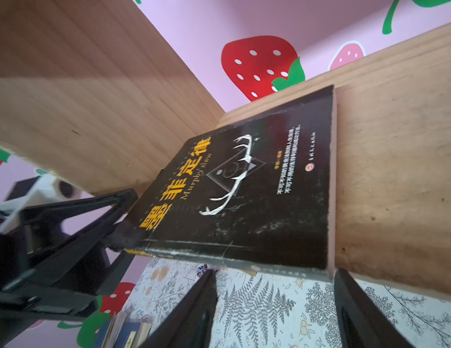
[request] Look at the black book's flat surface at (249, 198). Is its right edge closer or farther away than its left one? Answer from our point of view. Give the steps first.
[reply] Normal (right, down, forward): (-0.57, -0.65, -0.50)
Result: closer
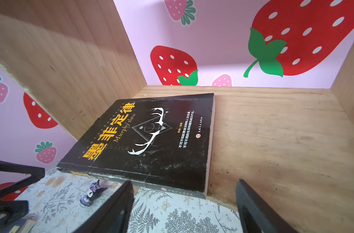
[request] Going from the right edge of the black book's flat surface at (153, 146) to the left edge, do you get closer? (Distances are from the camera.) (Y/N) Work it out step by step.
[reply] Normal (right, down, forward): (-0.25, -0.75, -0.62)
Result: N
